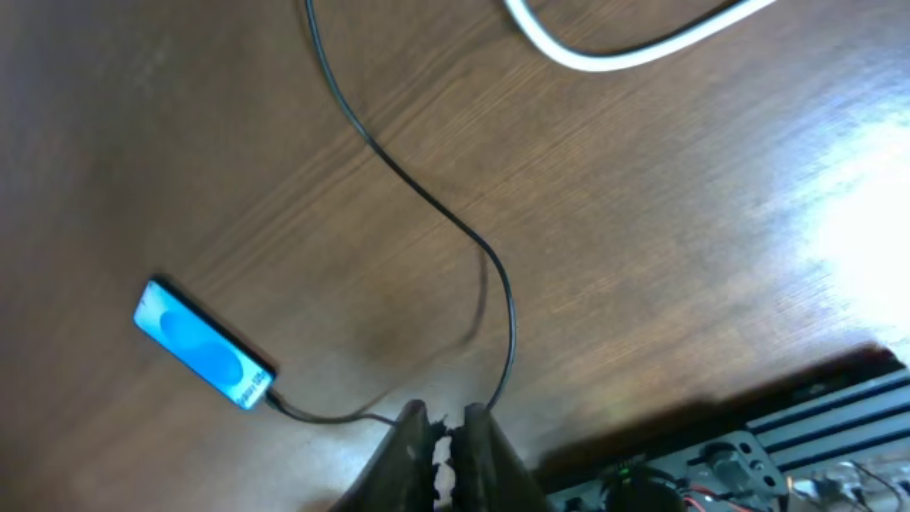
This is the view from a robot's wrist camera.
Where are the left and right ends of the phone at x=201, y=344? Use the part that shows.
x=137, y=288 and x=262, y=396
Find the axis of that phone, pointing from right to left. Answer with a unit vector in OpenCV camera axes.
[-0.73, -0.68, -0.09]
